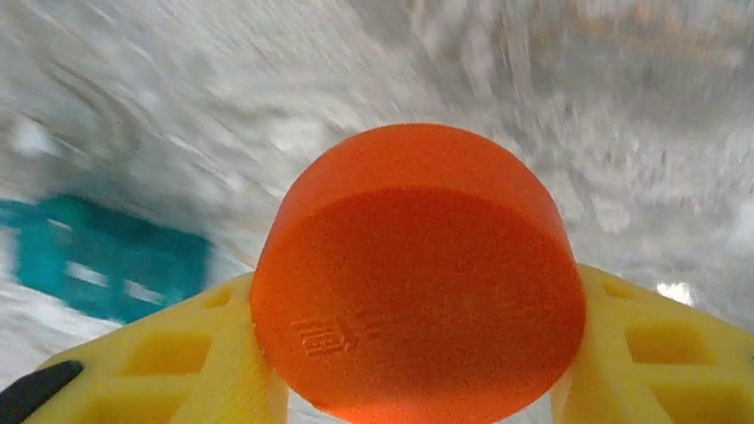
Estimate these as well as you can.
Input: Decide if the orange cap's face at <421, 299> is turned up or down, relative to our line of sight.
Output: down
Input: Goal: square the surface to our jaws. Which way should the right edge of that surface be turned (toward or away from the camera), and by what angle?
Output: 0°
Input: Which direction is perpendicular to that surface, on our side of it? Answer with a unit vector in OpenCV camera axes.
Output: x=-0.05, y=0.54, z=-0.84
